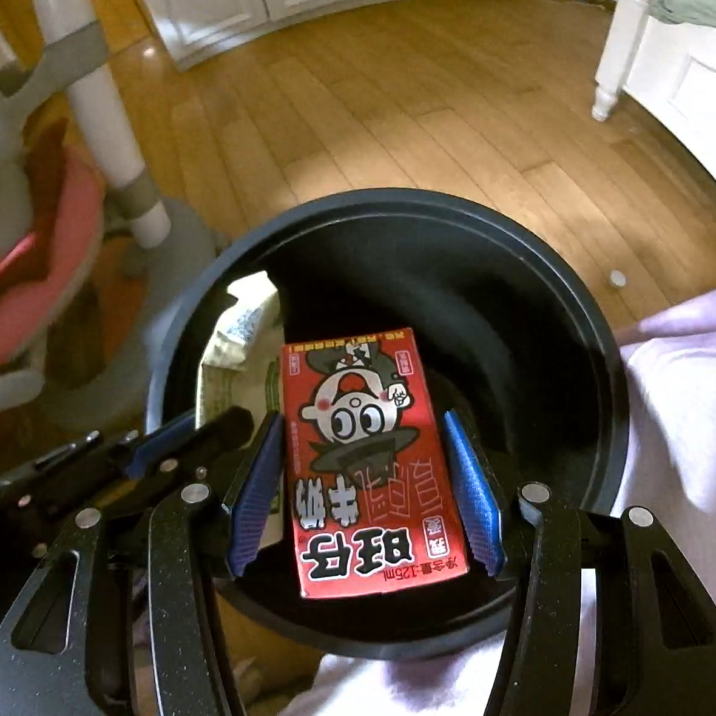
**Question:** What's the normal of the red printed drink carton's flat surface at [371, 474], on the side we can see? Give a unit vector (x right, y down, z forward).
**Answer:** x=-0.03, y=-0.45, z=-0.89

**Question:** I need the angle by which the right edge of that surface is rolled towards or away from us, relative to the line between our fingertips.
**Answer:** 2 deg towards

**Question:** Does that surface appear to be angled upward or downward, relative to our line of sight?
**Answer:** up

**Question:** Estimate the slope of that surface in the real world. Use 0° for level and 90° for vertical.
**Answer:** 10 deg

